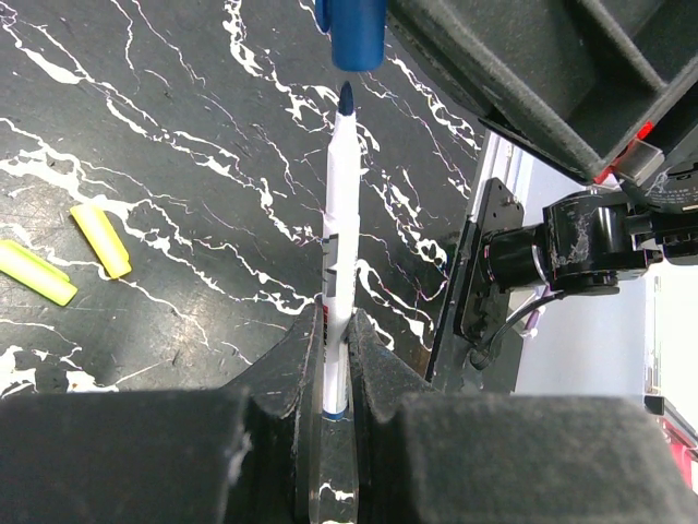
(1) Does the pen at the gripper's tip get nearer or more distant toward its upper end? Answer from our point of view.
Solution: Nearer
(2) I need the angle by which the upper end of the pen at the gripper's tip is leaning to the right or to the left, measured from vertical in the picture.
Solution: To the right by 3 deg
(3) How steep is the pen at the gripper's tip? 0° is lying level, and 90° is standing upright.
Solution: 34 deg
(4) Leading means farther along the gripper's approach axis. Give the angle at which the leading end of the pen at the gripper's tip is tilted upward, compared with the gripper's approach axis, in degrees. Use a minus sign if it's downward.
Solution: 72
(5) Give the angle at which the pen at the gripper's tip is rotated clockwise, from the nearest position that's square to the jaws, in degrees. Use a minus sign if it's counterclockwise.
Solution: 2
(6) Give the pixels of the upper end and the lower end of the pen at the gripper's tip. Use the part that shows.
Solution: column 348, row 82 and column 333, row 418
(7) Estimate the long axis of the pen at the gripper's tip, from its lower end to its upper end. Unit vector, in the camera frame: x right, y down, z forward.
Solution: x=0.05, y=-0.85, z=-0.52
